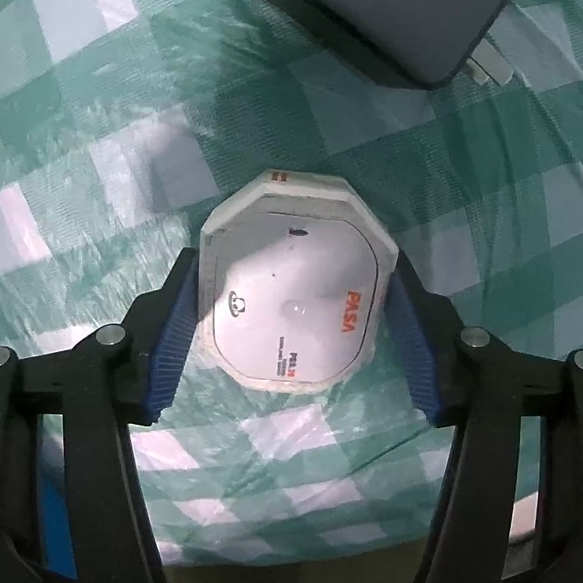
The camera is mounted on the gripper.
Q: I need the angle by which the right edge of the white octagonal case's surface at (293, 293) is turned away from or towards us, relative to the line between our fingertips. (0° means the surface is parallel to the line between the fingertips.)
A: 1° away from us
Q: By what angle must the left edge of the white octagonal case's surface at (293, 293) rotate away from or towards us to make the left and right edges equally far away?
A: turn it 1° away from us
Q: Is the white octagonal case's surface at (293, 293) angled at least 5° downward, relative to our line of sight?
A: yep
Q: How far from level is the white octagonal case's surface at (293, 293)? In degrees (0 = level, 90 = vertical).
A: 3°
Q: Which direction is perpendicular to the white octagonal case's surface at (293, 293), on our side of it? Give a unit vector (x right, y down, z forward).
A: (0.02, 0.45, -0.89)
